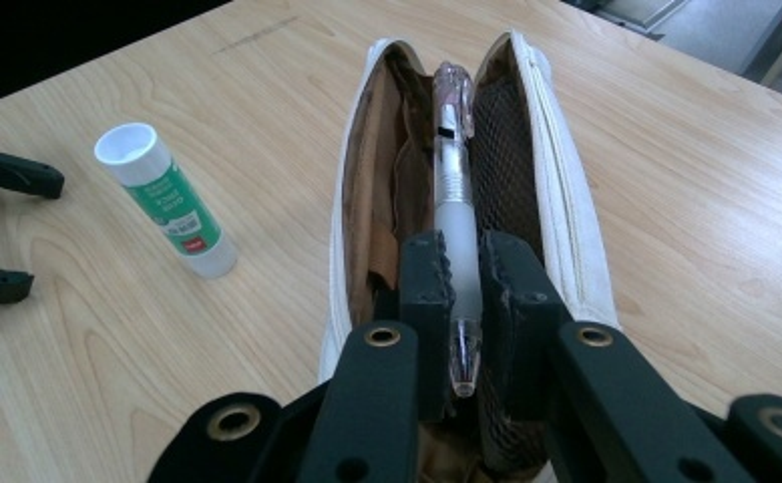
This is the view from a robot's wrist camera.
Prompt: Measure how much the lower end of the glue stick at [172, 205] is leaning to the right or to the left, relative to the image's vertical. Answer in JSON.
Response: {"direction": "right", "degrees": 35}

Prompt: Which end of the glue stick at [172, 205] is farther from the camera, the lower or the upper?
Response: The lower end.

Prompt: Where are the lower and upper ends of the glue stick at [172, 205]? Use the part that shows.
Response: [221, 275] and [116, 126]

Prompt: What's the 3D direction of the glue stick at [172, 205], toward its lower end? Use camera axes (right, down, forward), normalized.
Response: (0.07, 0.60, 0.80)

